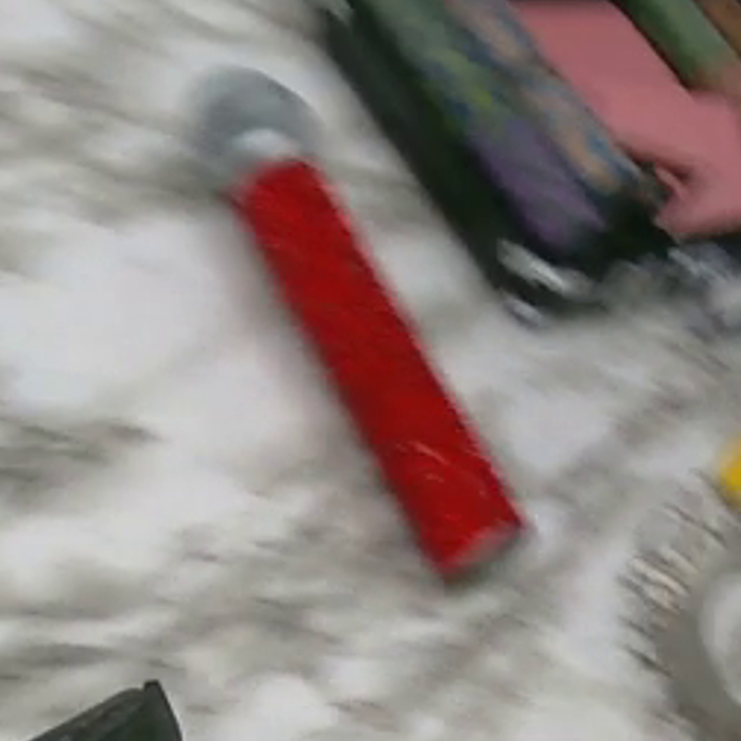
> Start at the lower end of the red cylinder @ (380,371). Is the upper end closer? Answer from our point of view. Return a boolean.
false
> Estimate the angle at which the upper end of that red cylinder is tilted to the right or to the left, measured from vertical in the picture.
to the left by 31 degrees
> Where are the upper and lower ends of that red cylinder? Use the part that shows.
(258,168) and (493,559)
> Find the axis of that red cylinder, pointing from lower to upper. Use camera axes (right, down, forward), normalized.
(-0.45, -0.77, 0.46)
